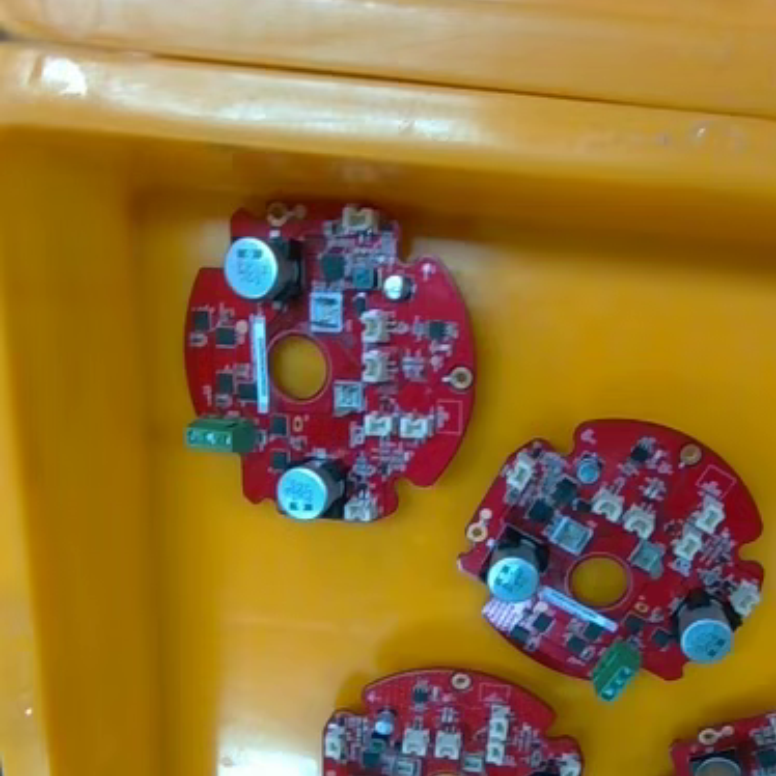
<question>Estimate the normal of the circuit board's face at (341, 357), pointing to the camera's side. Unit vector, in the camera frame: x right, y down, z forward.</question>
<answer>[-0.30, 0.09, -0.95]</answer>
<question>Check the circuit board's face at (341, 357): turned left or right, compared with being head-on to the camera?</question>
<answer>Left</answer>
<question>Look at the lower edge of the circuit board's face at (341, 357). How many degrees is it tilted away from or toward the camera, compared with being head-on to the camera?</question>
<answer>Away from the camera by 4 degrees</answer>
